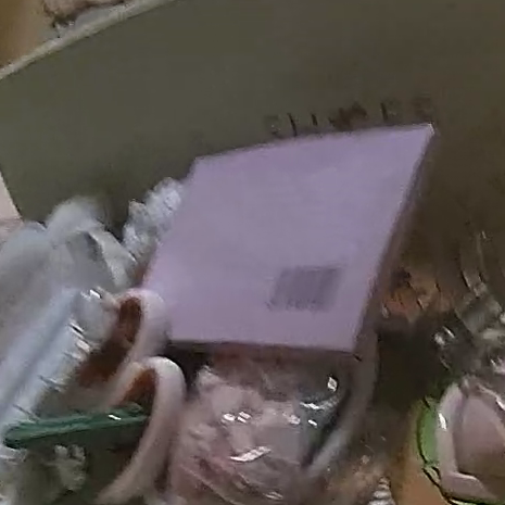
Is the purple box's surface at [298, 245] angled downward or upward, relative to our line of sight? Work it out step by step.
Normal (right, down, forward): [-0.63, -0.47, -0.62]
Result: upward
